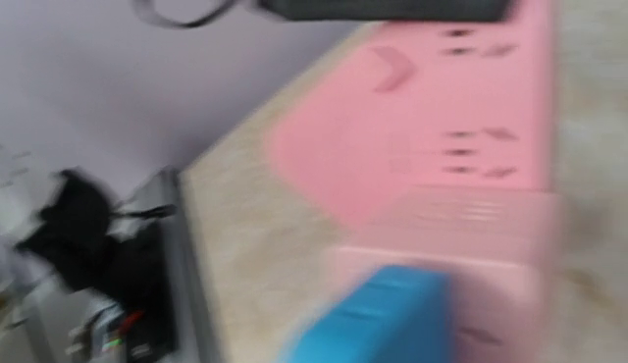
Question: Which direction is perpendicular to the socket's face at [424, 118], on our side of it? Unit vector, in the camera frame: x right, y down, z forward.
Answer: (-0.52, 0.25, -0.82)

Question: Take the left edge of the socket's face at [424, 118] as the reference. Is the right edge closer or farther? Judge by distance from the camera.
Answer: Closer.

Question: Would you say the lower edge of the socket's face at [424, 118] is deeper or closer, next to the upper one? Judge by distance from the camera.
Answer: Deeper.

